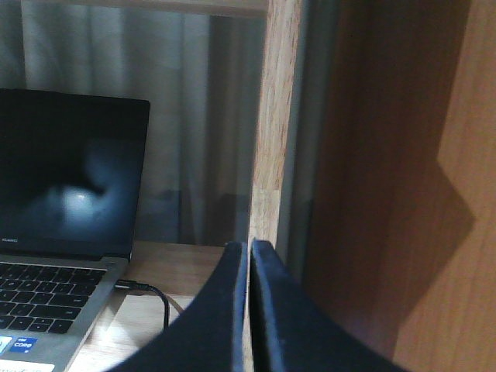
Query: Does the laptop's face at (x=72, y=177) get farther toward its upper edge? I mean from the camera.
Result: yes
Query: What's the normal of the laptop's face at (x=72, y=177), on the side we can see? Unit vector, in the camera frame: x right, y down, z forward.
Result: [0.01, -0.18, -0.98]
